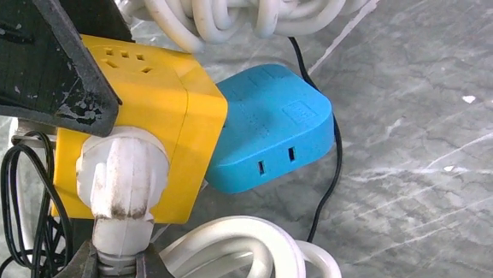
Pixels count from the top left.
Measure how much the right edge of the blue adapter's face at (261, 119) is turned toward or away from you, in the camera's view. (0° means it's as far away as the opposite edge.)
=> 12° toward me
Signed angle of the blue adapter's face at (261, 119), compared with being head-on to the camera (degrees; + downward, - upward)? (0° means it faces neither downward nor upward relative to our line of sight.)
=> -45
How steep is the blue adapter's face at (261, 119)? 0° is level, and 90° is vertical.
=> 19°
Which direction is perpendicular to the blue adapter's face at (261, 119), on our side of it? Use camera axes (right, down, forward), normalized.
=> x=-0.17, y=-0.67, z=-0.72
